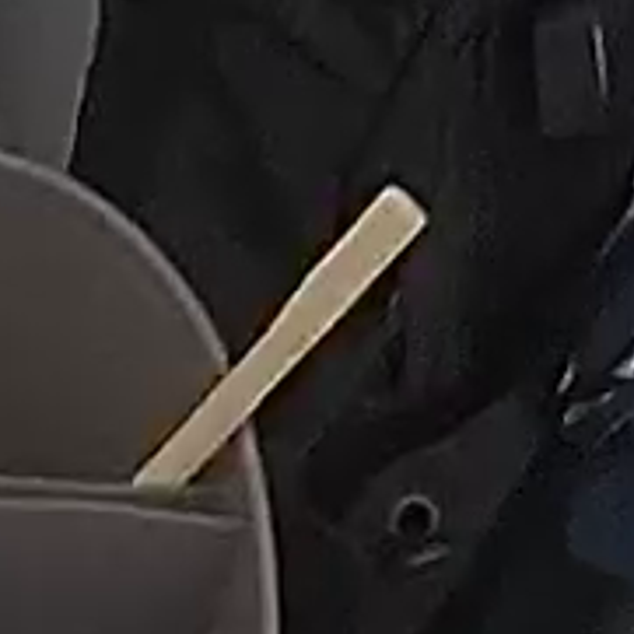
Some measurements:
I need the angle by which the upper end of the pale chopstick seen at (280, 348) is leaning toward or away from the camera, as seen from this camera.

Toward by 19 degrees.

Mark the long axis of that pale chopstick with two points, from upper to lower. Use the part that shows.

(412, 198) and (147, 497)

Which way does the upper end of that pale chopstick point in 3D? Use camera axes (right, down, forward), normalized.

(0.64, -0.71, -0.31)

